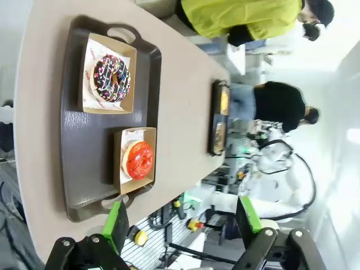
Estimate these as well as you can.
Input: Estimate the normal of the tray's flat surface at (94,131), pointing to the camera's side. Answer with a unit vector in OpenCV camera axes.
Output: x=0.87, y=0.09, z=-0.48
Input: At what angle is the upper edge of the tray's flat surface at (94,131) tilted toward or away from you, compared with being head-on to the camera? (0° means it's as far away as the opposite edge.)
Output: 5° toward
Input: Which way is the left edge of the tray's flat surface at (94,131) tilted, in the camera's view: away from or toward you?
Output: toward
